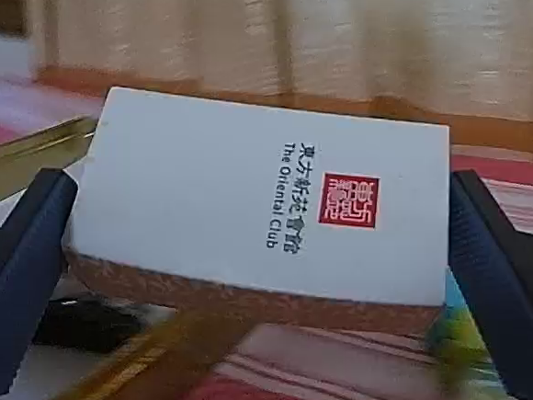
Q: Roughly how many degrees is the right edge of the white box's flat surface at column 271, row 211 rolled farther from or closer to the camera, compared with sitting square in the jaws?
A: closer to the camera by 3 degrees
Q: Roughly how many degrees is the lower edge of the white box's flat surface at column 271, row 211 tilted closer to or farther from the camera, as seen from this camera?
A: closer to the camera by 22 degrees
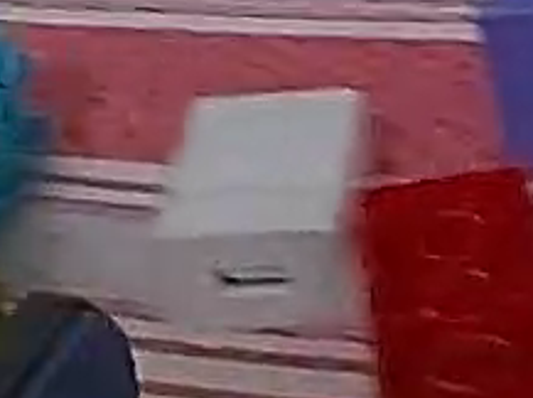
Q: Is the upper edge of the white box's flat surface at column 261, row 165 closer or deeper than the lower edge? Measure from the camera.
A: deeper
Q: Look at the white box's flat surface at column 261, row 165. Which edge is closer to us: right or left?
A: the right edge
